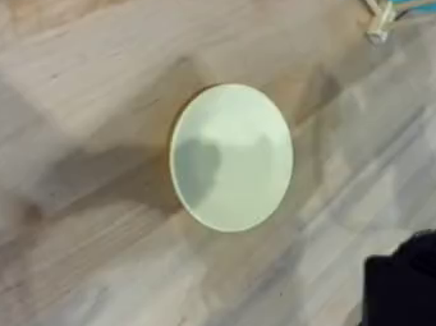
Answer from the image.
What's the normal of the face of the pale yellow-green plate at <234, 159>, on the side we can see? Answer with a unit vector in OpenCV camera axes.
(0.56, 0.07, -0.83)
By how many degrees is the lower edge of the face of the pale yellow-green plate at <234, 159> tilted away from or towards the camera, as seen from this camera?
away by 4 degrees
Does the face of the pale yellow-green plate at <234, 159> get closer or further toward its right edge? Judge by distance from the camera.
further
